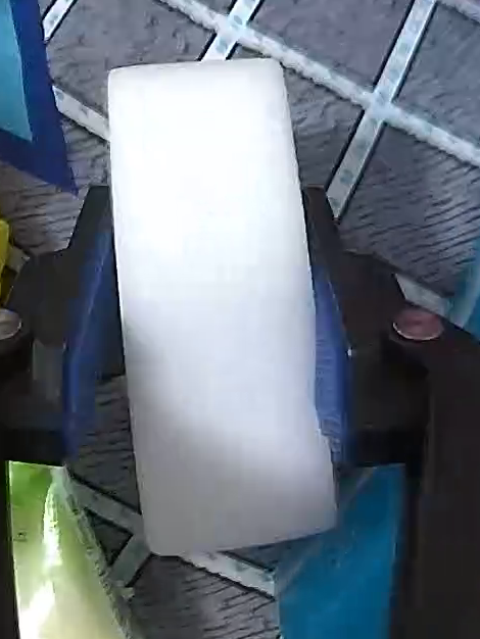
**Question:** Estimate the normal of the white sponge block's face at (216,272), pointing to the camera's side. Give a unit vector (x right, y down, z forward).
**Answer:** (0.03, -0.01, -1.00)

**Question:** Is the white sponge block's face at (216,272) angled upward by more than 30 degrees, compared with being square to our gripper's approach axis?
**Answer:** yes

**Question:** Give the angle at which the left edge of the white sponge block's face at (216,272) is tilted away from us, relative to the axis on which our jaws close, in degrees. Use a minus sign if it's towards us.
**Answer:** 2

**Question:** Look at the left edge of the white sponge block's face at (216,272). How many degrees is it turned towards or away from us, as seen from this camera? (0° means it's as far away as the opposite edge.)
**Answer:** 0 degrees

